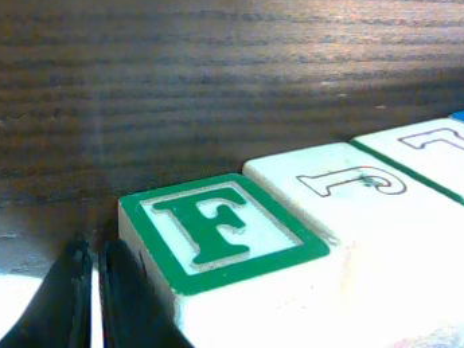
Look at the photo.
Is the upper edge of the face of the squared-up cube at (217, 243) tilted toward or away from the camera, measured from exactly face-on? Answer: away from the camera
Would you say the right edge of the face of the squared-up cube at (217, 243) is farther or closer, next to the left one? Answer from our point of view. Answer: farther
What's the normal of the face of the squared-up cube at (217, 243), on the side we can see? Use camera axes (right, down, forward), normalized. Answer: (0.12, -0.83, -0.55)
